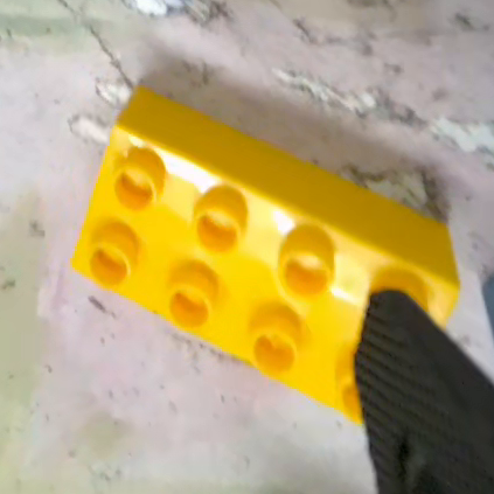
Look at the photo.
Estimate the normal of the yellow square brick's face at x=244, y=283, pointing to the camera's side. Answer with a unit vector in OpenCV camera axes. [-0.13, 0.51, -0.85]
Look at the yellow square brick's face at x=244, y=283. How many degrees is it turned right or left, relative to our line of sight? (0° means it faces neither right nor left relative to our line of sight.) 9° left
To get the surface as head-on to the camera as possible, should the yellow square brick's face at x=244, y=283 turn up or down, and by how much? turn it 33° up
